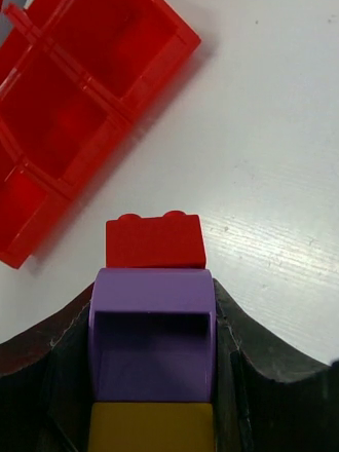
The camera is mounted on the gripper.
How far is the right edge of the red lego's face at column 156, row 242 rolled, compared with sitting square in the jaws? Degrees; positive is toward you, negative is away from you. 0
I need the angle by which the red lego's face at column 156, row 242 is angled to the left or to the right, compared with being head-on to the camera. Left by 3°
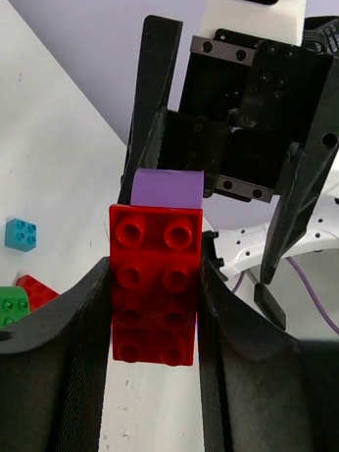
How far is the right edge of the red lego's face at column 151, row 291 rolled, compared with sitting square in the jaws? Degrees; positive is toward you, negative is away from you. 0
